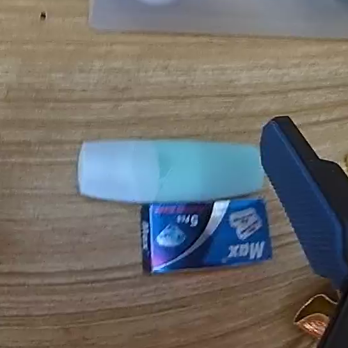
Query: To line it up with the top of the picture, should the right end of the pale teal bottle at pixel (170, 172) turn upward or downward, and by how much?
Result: 0 degrees
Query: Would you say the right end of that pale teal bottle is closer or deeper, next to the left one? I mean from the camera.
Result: Deeper
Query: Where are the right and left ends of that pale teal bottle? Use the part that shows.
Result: (263, 169) and (78, 169)
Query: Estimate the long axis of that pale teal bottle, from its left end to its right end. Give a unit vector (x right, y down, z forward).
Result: (0.95, 0.01, 0.31)
